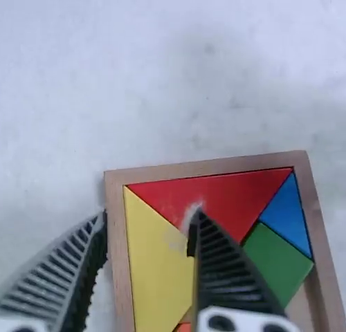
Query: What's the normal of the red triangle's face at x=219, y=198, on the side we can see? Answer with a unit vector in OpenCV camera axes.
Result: [0.12, -0.23, -0.97]
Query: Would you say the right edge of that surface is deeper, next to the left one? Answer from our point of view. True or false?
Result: true
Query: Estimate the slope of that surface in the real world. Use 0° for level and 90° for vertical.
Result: 1°
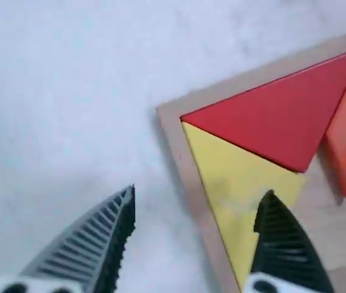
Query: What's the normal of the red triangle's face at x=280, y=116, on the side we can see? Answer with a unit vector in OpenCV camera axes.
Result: [-0.05, -0.04, -1.00]
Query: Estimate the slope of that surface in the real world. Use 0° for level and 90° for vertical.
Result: 1°
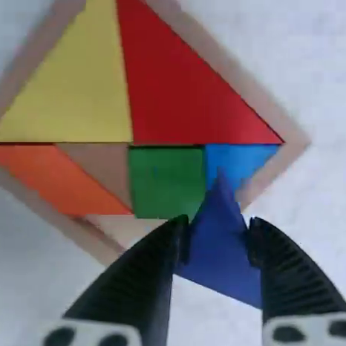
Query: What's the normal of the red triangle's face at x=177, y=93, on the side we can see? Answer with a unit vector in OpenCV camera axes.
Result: [-0.14, 0.29, -0.95]
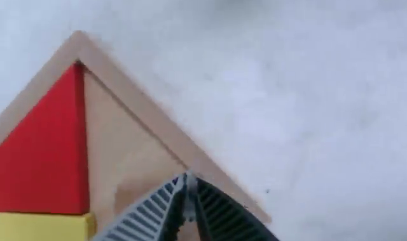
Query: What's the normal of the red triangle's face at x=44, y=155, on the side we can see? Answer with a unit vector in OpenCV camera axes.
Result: [-0.08, 0.04, -1.00]
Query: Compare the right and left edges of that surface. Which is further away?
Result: left
